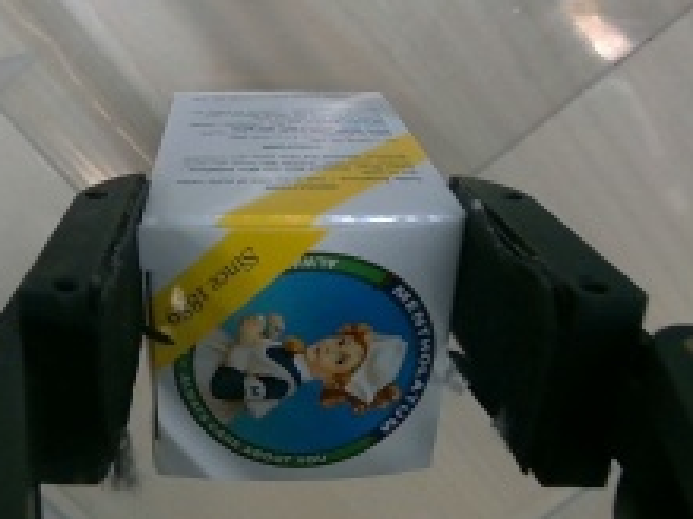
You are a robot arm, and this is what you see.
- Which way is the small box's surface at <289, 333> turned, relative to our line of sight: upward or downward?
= down
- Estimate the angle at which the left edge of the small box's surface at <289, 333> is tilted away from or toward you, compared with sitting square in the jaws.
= 2 deg toward
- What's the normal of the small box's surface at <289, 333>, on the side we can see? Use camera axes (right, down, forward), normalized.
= x=0.19, y=0.37, z=-0.91
